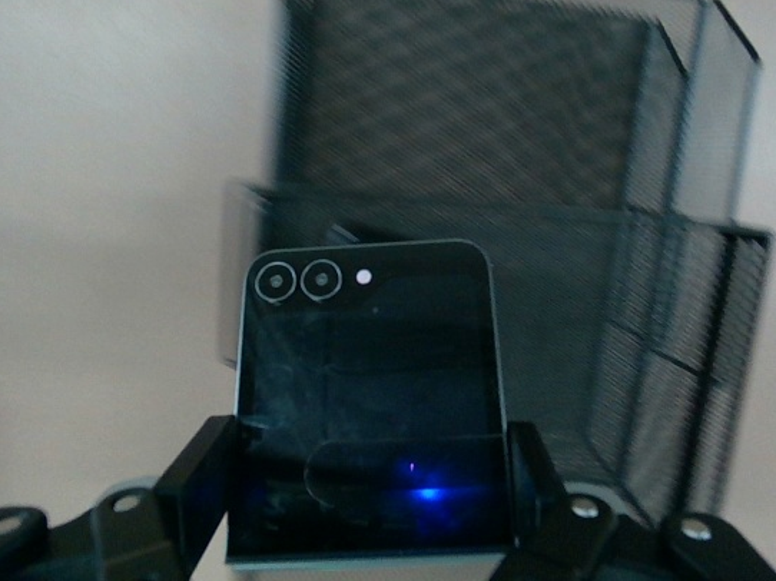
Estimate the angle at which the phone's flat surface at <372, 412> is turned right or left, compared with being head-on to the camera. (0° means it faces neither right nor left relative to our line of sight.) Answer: 8° left.
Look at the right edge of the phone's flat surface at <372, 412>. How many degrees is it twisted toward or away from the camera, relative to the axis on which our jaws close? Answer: 4° toward.
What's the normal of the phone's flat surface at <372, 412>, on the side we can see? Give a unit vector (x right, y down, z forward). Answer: x=-0.12, y=-0.26, z=-0.96
